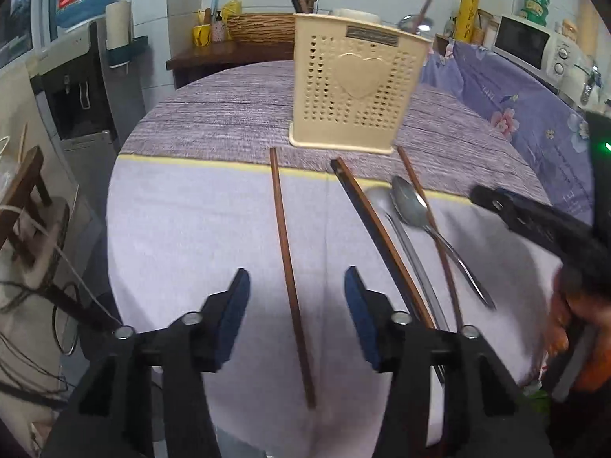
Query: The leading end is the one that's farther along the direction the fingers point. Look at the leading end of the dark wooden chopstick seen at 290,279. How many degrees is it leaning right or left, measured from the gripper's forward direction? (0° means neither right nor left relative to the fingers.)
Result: Left by 10°
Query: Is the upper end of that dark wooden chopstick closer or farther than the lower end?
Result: Farther
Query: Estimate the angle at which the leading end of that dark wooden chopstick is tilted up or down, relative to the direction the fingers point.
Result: Up by 33°
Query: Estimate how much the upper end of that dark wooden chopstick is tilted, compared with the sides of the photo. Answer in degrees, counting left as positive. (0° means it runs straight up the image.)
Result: 9
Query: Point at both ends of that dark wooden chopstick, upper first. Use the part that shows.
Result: 271,147 and 312,408
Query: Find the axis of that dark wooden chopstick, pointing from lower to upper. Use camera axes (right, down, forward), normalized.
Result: (-0.17, -0.79, 0.59)
